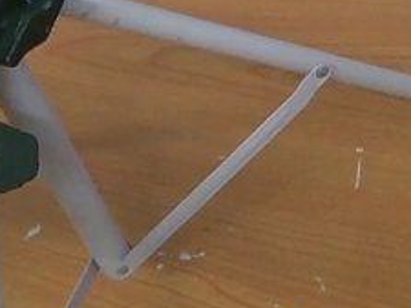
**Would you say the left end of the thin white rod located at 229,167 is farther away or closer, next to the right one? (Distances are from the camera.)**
Farther away.

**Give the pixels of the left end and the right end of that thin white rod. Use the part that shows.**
126,266 and 331,70

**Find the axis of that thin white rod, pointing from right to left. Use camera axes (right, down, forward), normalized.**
x=-0.70, y=0.68, z=0.20

